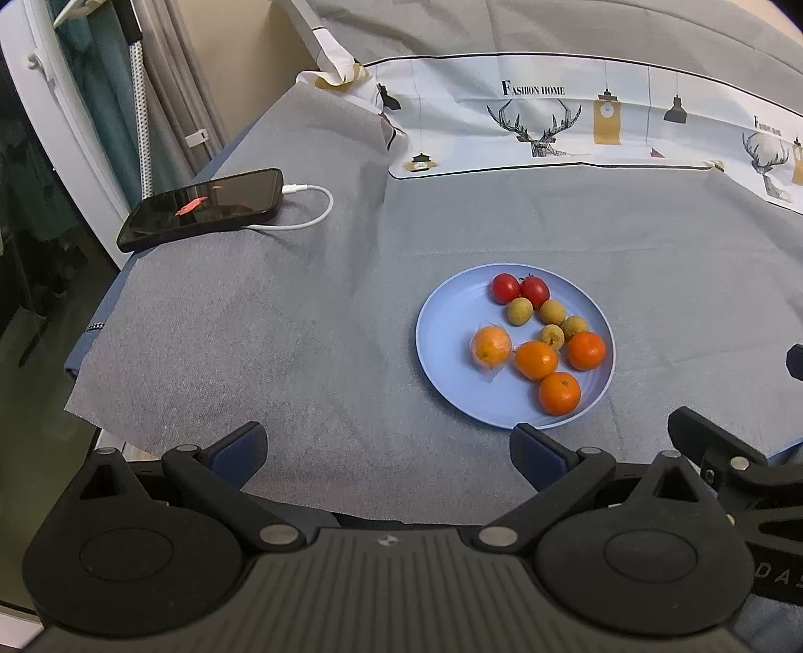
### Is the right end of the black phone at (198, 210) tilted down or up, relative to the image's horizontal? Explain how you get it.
Ends: right (284, 191); left (115, 234)
Result: Up.

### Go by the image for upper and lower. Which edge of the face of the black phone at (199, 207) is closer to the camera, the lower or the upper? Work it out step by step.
Normal (right, down, forward): (0.02, -0.59, -0.81)
Result: The lower edge.

